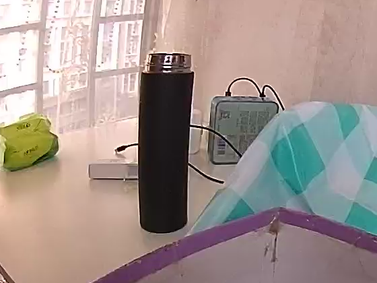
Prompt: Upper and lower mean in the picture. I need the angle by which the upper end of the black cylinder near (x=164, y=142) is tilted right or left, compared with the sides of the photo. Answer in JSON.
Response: {"direction": "right", "degrees": 2}

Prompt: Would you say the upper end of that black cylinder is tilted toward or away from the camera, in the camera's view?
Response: toward

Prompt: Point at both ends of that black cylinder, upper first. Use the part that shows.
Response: (x=170, y=52) and (x=164, y=232)

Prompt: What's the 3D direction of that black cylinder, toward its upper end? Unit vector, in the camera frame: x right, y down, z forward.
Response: x=0.03, y=-0.97, z=-0.23

